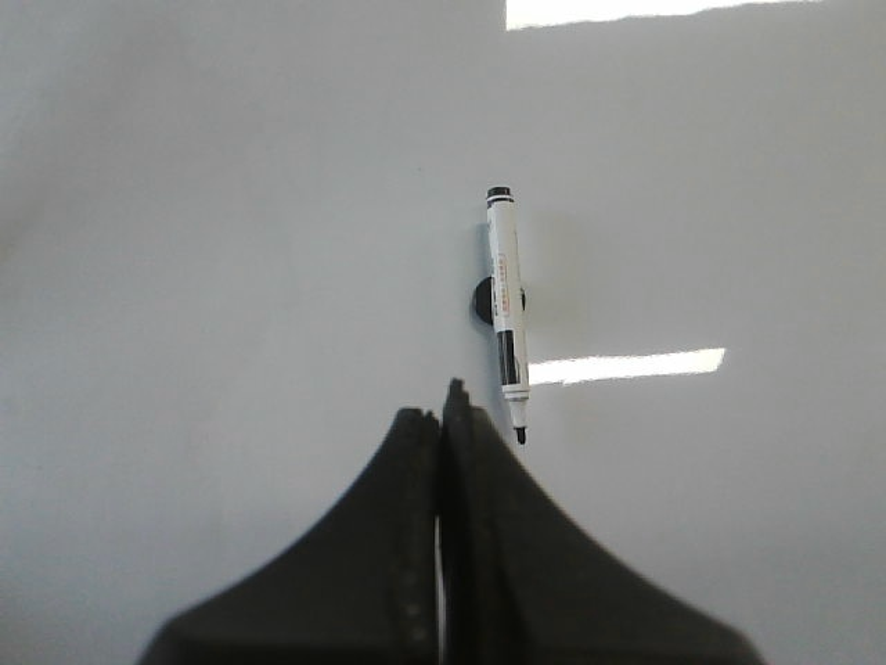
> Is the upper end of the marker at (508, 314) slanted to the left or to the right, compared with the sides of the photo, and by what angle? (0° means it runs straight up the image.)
5° left.
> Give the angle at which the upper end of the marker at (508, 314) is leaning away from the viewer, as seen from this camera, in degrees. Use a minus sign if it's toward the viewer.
12
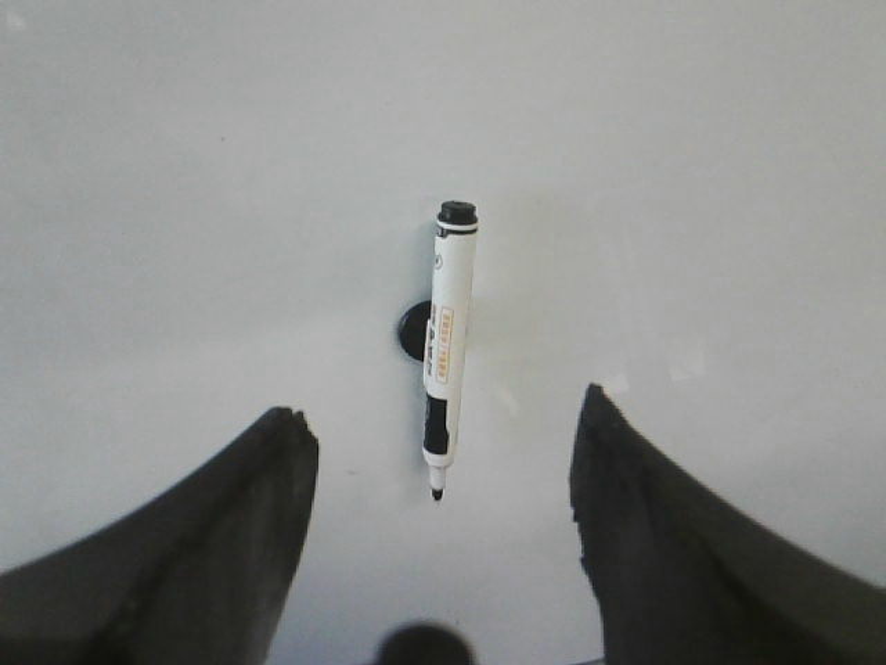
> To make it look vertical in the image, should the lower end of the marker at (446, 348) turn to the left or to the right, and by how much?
Turn it 4° right.
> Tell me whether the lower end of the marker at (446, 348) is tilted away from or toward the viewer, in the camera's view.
Away.
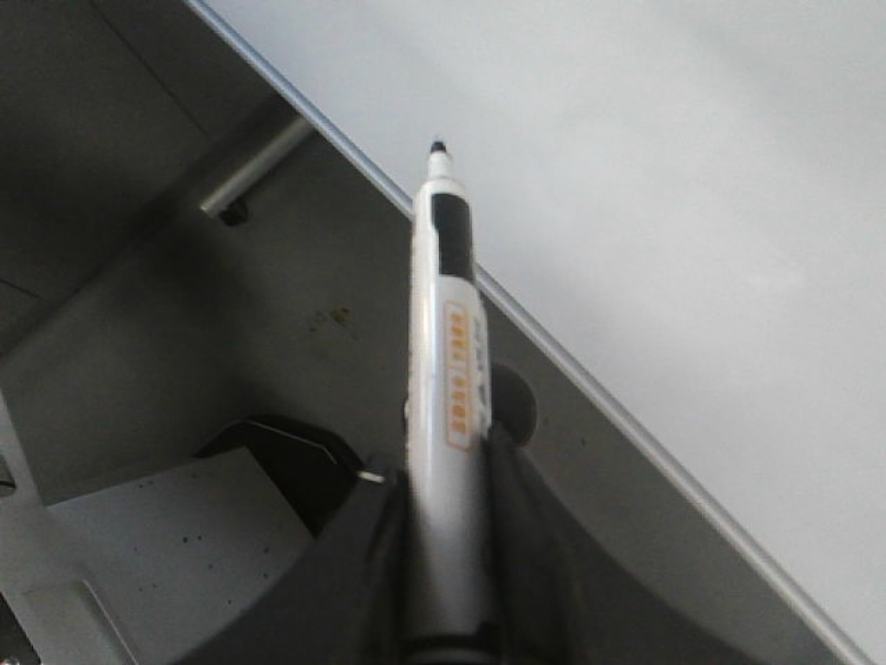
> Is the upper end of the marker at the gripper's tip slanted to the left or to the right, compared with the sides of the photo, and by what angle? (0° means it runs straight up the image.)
1° left.
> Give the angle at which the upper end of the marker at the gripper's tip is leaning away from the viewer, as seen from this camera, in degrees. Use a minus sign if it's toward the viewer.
47
